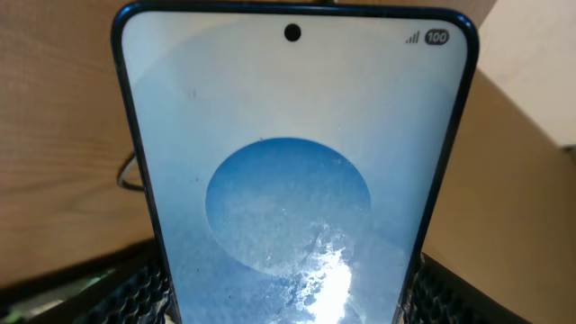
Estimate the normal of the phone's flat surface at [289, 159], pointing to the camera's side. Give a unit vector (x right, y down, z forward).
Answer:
x=-0.04, y=0.41, z=-0.91
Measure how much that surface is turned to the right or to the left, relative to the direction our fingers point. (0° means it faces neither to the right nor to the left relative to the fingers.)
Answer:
to the left by 2°
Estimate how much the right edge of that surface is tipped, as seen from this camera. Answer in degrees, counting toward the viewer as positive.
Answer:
2
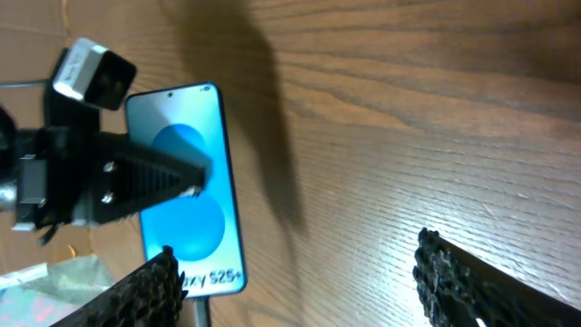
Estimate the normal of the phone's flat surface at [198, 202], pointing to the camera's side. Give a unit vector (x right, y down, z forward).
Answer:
x=-0.04, y=0.02, z=-1.00
